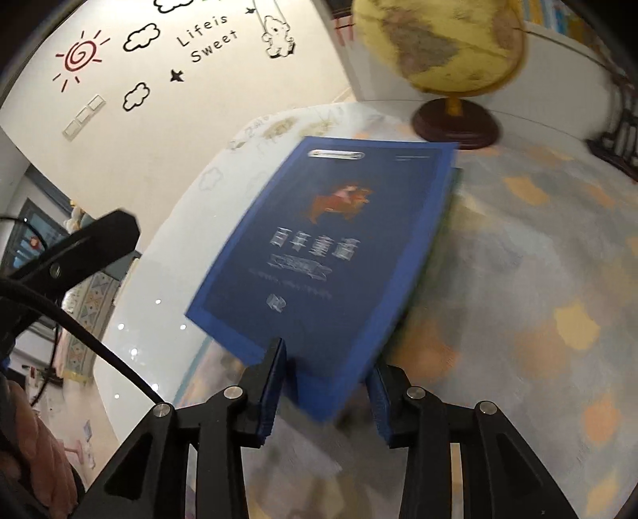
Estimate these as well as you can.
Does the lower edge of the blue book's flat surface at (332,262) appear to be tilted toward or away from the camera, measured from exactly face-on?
Toward
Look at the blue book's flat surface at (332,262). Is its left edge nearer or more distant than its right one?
More distant
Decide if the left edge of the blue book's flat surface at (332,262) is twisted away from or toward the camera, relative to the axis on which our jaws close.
Away
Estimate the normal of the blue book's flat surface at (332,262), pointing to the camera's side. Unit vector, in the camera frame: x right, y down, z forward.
[-0.37, -0.51, -0.78]
